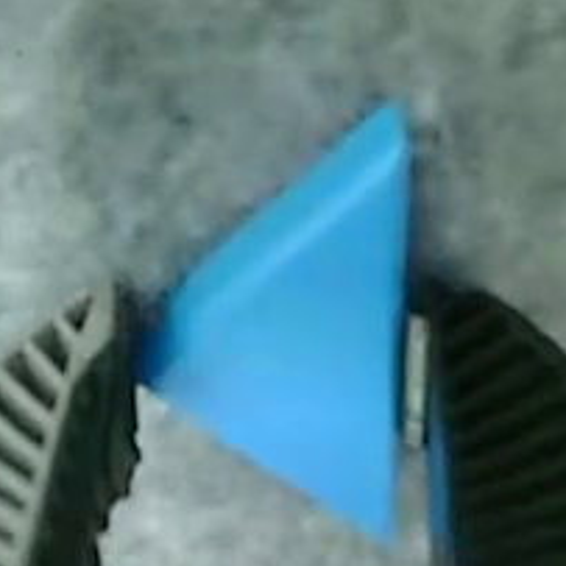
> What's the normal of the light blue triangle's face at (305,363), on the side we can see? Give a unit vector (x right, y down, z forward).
x=0.04, y=0.59, z=-0.81
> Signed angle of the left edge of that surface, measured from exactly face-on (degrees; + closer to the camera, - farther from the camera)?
4
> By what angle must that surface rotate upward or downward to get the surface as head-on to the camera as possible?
turn it 40 degrees upward
